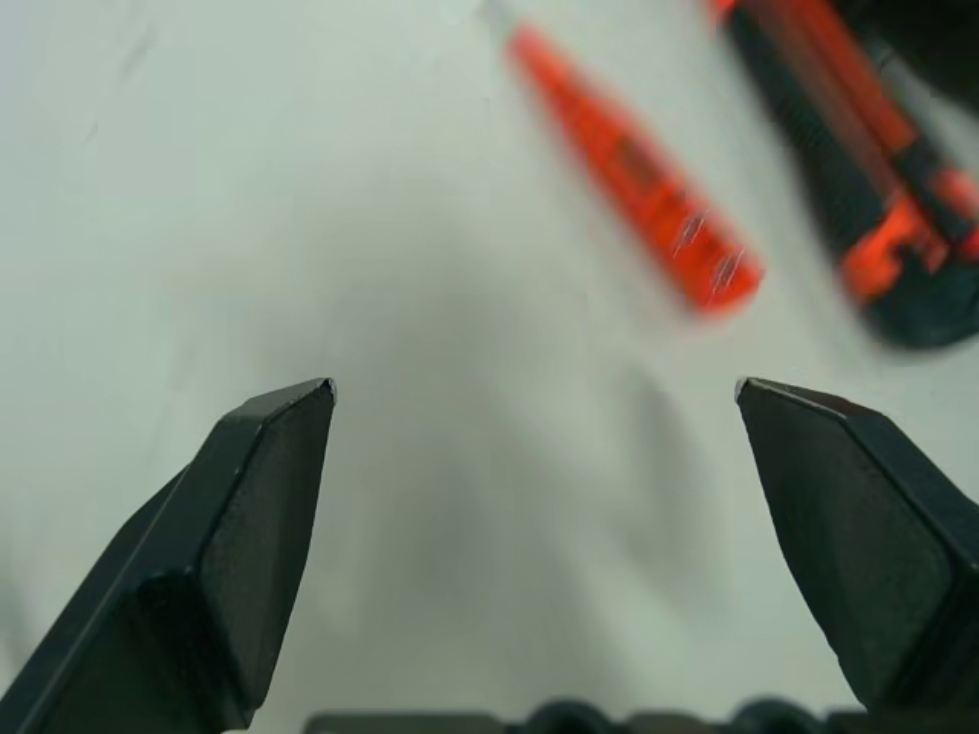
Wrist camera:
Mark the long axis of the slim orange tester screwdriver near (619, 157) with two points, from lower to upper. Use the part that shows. (738, 305) and (490, 0)
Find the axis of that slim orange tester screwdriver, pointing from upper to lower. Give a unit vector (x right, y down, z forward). [0.47, 0.81, -0.36]
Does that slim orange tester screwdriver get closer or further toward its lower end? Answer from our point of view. Closer
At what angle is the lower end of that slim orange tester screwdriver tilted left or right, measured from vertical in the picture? 39 degrees right
